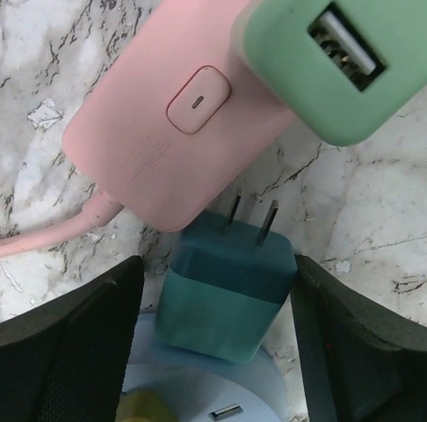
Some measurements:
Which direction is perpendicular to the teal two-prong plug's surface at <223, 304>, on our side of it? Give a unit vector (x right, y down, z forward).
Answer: (-0.04, 0.39, -0.92)
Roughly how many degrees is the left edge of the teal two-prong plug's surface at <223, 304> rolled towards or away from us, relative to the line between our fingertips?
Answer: 0°
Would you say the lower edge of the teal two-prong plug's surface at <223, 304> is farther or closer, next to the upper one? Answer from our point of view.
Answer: farther
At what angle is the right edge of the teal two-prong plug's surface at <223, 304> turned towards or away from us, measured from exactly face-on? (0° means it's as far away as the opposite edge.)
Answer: towards by 1°
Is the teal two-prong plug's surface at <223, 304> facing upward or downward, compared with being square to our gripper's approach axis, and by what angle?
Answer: up by 26°
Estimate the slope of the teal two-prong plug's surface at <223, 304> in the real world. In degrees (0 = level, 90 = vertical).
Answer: 0°
